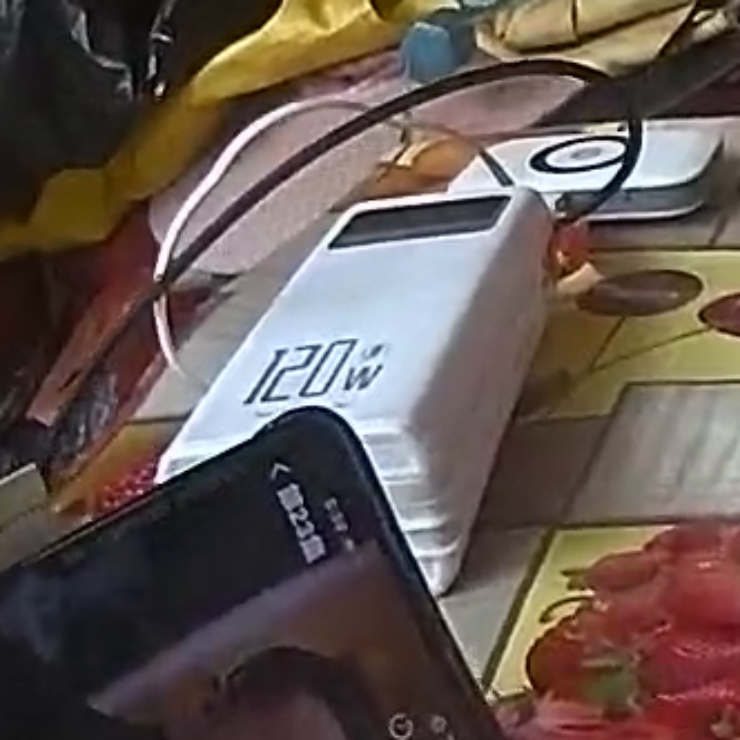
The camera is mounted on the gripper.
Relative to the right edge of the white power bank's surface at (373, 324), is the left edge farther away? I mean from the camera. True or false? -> True
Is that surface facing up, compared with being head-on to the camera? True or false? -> True
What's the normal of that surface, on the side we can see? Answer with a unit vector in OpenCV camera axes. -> [-0.21, -0.90, -0.39]
